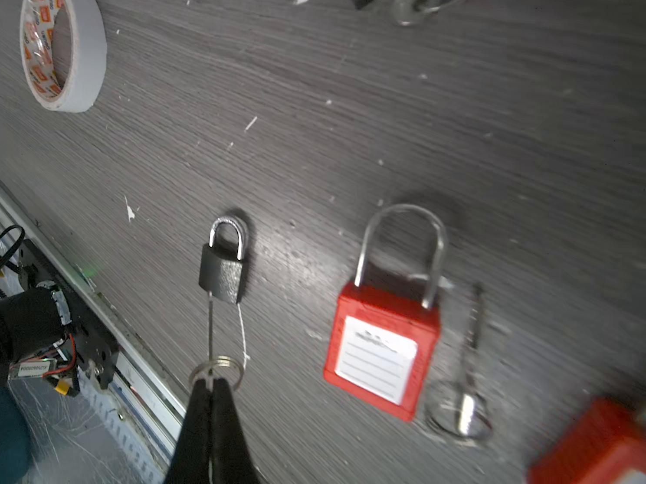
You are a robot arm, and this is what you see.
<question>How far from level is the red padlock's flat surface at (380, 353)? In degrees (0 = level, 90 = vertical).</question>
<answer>1 degree.</answer>
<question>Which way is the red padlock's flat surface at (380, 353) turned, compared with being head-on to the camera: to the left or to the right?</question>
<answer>Left.</answer>
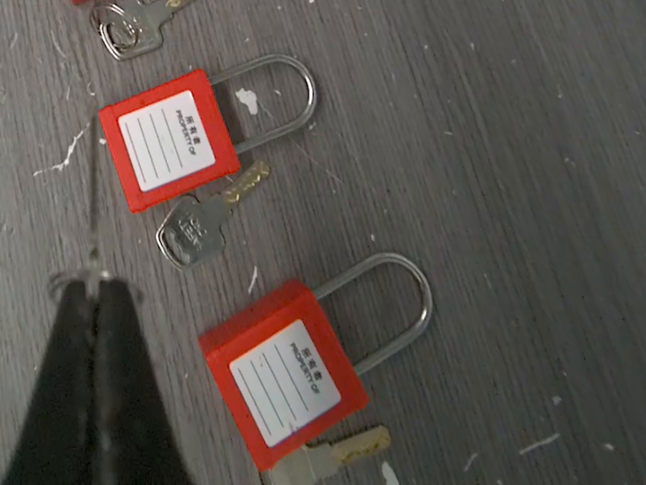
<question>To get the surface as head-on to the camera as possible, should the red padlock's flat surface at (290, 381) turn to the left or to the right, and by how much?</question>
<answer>Turn it 16 degrees left.</answer>
